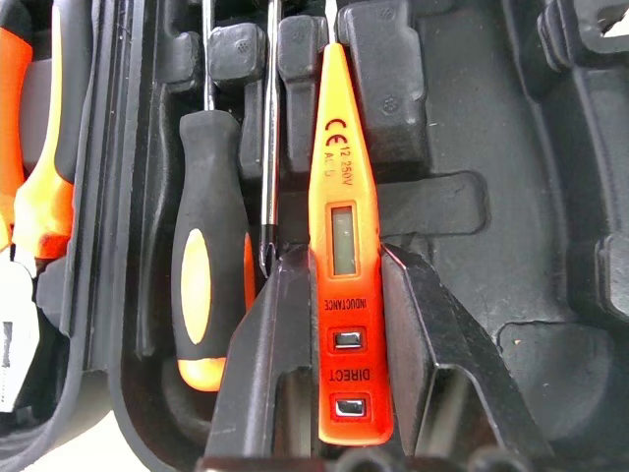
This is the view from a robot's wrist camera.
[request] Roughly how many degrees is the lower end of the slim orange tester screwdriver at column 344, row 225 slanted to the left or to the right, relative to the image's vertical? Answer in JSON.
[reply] {"direction": "right", "degrees": 4}
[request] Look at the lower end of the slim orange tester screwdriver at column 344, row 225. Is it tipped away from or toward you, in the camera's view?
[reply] Toward.
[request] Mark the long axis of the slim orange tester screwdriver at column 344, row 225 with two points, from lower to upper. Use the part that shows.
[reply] column 358, row 445 and column 329, row 0
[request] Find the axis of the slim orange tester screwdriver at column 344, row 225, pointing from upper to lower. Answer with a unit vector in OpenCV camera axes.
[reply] (0.04, 0.95, -0.30)
